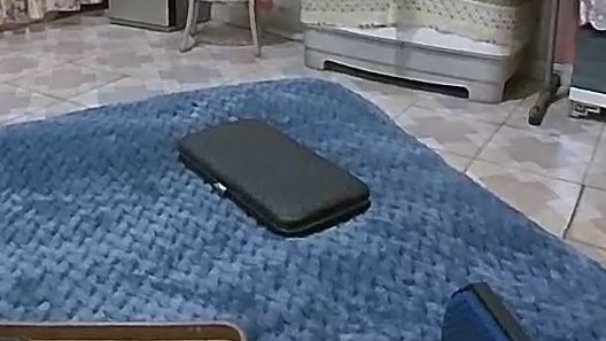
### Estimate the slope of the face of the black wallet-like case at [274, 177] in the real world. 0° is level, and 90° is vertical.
3 deg

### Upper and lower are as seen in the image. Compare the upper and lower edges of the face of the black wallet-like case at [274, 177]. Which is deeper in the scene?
the upper edge

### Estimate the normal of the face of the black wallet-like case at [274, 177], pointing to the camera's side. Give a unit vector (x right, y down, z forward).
x=0.03, y=-0.87, z=-0.49

